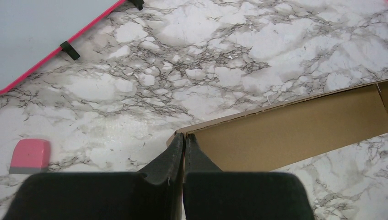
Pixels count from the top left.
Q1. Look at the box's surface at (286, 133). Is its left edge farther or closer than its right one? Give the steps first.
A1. Normal (right, down, forward): x=0.20, y=-0.07, z=-0.98
Result: closer

